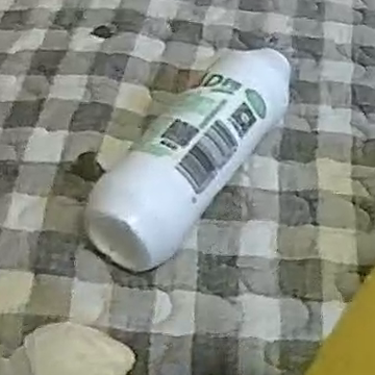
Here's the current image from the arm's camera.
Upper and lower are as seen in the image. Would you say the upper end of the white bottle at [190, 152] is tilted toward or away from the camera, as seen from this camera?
away

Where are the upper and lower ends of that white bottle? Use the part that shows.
[281, 53] and [105, 256]

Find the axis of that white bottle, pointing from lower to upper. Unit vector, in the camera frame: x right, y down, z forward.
(0.54, -0.67, 0.51)

